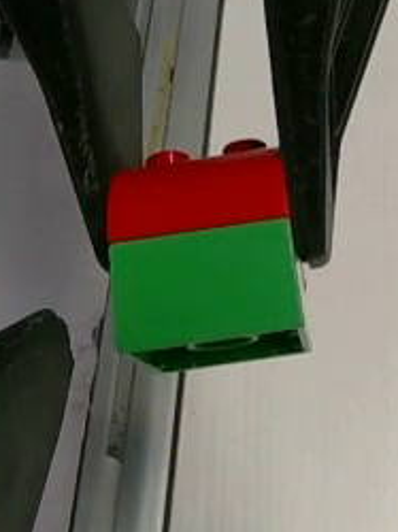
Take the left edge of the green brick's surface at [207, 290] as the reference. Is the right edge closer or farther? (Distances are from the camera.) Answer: closer
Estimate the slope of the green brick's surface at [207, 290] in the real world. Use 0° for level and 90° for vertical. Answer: 11 degrees
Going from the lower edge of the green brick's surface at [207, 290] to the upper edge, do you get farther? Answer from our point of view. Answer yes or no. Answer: yes
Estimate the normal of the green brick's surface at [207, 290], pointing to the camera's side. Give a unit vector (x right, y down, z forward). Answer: x=-0.19, y=-0.23, z=-0.95
